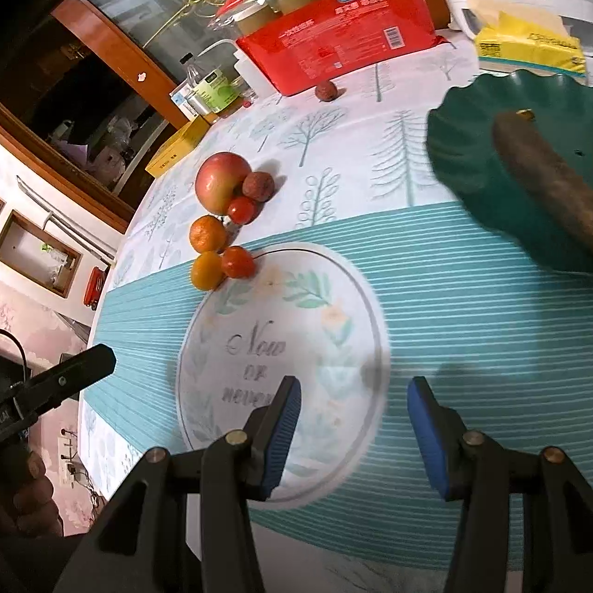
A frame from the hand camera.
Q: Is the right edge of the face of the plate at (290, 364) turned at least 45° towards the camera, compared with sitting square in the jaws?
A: no
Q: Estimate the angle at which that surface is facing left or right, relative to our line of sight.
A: 36° left
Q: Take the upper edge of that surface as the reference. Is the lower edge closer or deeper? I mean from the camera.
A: closer
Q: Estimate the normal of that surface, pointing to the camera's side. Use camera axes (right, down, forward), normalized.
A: (-0.55, -0.39, -0.74)
